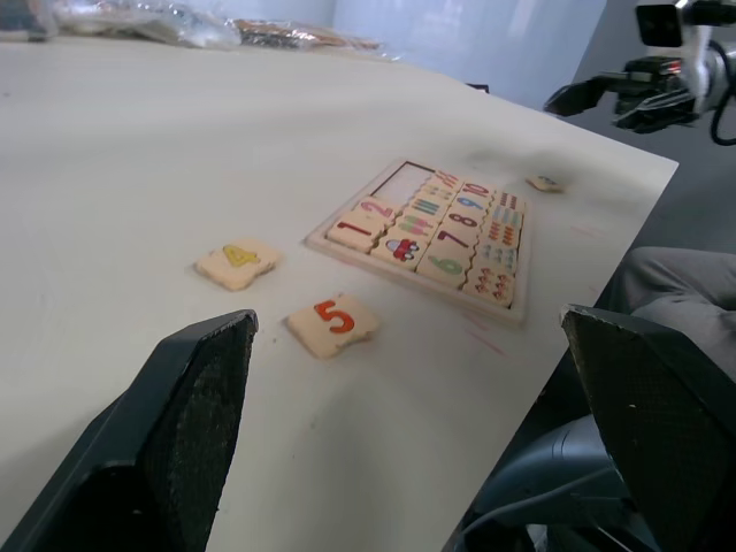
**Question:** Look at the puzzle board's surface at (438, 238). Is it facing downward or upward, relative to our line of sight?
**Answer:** Upward

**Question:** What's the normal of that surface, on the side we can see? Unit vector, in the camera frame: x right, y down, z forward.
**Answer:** [0.23, -0.82, -0.53]

